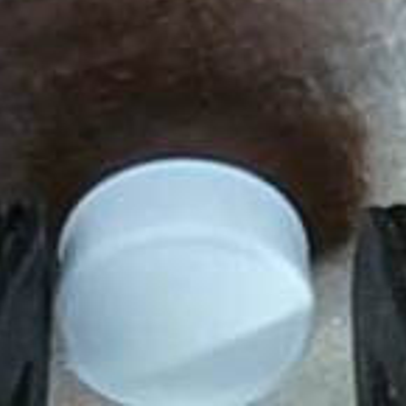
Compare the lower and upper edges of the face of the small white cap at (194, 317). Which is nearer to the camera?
The upper edge.

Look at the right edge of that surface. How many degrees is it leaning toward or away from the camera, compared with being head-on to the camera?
0°.

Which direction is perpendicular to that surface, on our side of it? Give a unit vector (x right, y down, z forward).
x=0.02, y=0.47, z=-0.88

